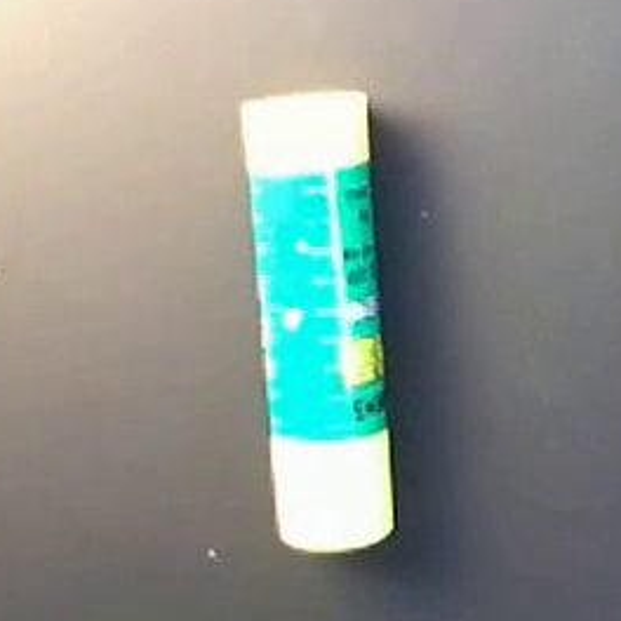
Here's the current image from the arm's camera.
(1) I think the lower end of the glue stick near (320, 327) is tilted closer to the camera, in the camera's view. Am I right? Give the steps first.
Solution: Ends: lower (337, 550); upper (302, 93)
Axis, upper to lower (right, down, forward): x=0.08, y=0.98, z=0.18
Result: Nope.
